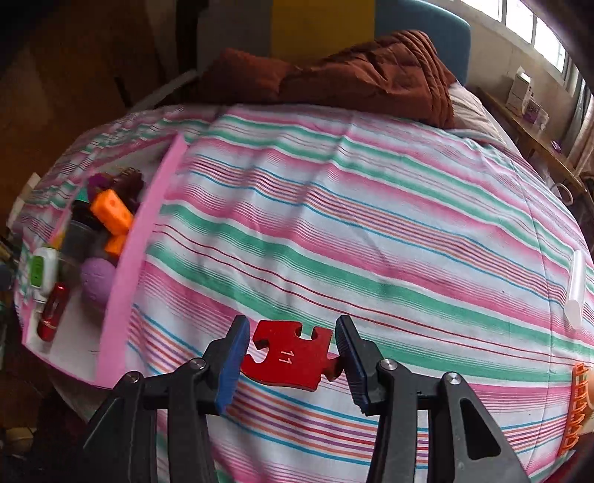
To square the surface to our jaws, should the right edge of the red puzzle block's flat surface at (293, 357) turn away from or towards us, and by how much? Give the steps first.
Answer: Normal (right, down, forward): (-0.07, -0.70, -0.71)
Line between the fingertips: (1.00, 0.00, 0.02)
Result: Turn it away from us by 5 degrees
